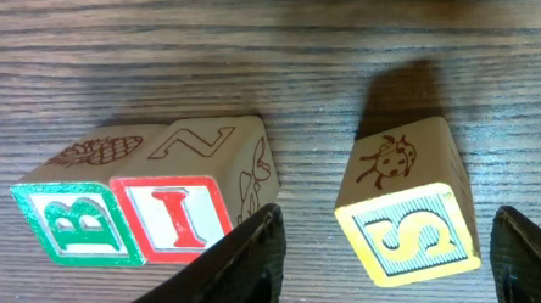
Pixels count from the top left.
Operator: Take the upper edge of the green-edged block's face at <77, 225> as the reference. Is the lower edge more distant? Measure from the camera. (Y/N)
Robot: Y
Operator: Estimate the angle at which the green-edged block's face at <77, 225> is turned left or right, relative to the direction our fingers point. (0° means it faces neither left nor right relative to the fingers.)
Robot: 4 degrees left
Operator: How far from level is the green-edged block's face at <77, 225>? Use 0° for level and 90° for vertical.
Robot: 1 degree
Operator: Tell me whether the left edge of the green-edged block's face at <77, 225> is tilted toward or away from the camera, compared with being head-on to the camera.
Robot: away
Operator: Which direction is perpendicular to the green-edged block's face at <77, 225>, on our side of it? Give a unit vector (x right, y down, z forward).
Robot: x=-0.32, y=0.53, z=-0.78
